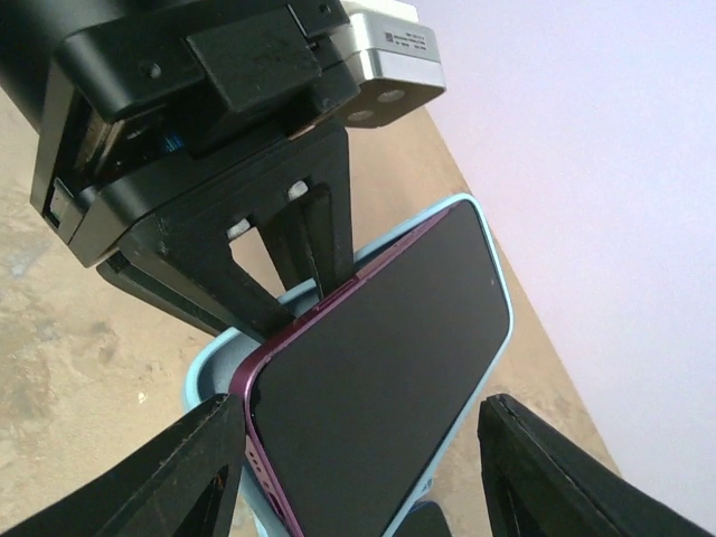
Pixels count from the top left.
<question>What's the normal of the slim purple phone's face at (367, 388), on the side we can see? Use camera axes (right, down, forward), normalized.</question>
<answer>[0.76, -0.11, -0.64]</answer>
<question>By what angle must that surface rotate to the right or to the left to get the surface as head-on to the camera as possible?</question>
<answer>Turn it left by 50°.</answer>
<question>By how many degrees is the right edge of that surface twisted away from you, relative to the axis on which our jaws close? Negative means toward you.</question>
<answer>50</answer>
